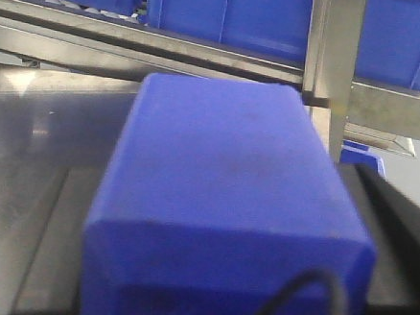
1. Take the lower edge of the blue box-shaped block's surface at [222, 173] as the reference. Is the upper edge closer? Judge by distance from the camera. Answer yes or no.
No.
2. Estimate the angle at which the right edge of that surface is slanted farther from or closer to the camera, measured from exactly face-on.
5 deg farther.
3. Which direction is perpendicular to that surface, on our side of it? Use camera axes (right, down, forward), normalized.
[0.03, -0.83, -0.56]
